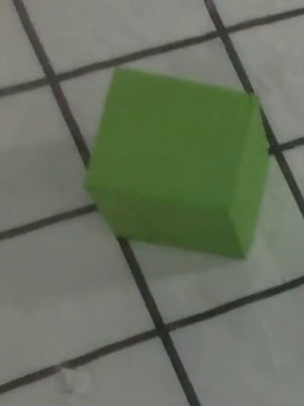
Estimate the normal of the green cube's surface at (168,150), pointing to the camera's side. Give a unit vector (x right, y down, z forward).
(-0.18, -0.39, -0.90)
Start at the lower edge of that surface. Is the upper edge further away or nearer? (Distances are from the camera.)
further away
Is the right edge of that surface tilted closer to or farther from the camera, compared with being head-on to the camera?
closer
